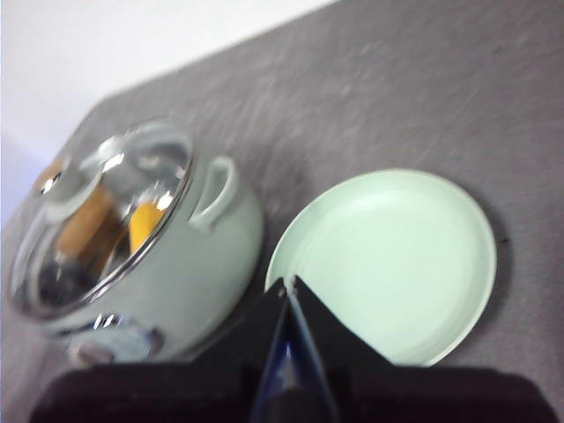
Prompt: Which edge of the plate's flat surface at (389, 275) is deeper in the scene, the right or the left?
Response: left

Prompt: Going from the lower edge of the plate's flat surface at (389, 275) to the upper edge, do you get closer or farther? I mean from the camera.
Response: farther

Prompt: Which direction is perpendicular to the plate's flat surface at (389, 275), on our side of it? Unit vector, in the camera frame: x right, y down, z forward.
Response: [-0.52, -0.53, -0.67]

